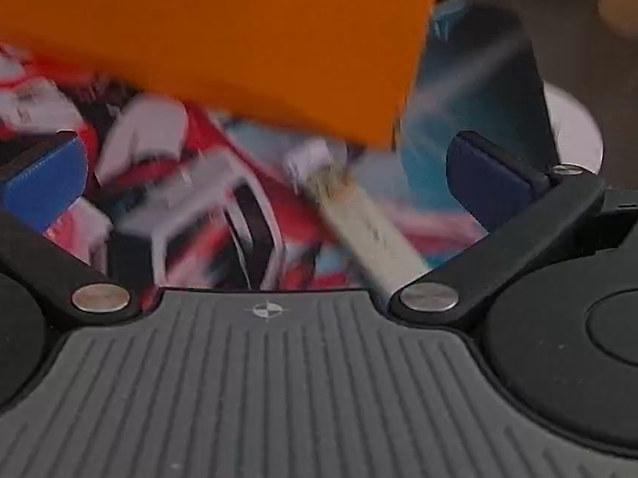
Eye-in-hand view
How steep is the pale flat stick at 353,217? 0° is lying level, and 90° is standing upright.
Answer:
1°
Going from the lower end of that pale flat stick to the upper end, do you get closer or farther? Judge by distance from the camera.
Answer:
Farther
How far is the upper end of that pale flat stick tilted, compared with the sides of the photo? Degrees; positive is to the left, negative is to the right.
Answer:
39
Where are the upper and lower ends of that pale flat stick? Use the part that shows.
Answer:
296,147 and 410,285
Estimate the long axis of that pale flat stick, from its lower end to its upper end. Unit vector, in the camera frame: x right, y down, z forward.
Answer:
(-0.56, -0.76, 0.34)
